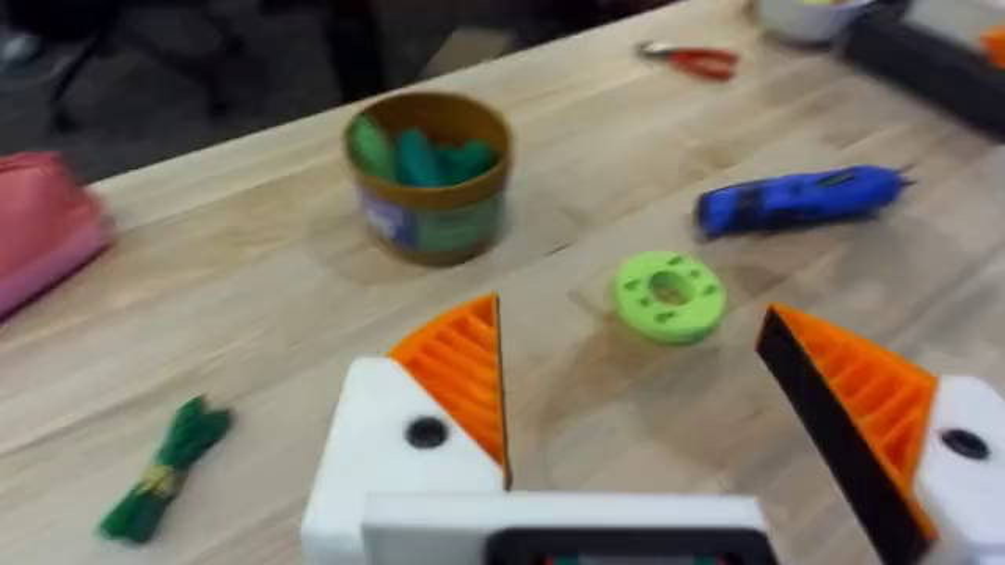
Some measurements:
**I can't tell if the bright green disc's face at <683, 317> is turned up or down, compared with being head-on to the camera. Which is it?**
up

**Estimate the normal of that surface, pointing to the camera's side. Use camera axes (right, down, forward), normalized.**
[0.02, -0.63, -0.77]

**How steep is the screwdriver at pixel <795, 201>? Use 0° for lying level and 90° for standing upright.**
3°

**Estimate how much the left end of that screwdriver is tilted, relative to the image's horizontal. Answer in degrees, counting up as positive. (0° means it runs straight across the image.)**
-9

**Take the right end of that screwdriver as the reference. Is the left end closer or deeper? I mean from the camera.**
closer

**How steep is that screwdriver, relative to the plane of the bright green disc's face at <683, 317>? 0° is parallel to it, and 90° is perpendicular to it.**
2°

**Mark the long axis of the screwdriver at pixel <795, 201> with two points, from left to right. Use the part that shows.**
<695, 217> and <911, 182>

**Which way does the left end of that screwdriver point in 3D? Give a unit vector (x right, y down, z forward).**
[-0.98, 0.16, -0.10]

